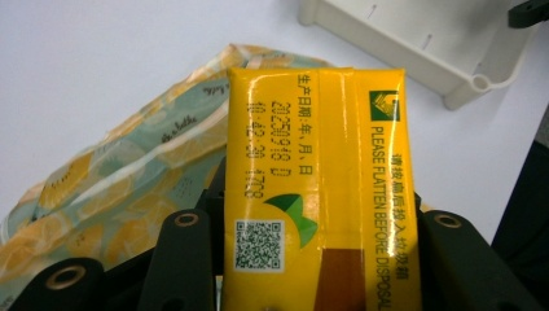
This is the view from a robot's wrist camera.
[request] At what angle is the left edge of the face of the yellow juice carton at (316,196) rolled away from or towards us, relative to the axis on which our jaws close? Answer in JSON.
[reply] {"direction": "towards", "degrees": 1}
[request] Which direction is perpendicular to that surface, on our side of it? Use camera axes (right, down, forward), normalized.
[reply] x=0.01, y=-0.14, z=-0.99
